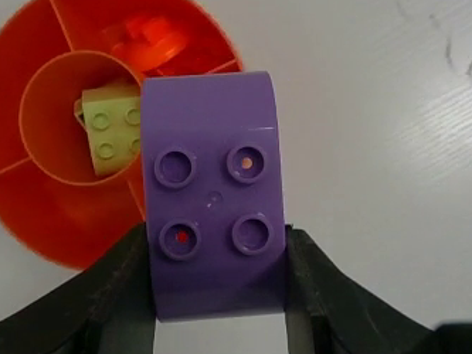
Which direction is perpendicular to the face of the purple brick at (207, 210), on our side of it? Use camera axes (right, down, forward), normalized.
(-0.04, 0.05, -1.00)
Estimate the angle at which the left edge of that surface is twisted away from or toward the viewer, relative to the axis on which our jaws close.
1 degree away from the viewer
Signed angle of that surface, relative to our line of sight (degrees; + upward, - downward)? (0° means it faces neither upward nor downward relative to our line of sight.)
-6
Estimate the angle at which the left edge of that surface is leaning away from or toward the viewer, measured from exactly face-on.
5 degrees away from the viewer
